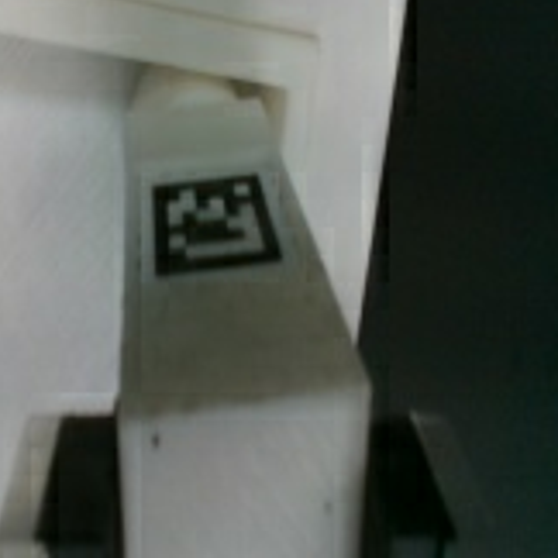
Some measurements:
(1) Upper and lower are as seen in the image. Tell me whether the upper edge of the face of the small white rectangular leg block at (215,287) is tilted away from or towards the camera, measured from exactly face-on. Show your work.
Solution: Normal (right, down, forward): [0.05, -0.82, -0.57]
Result: Away from the camera.
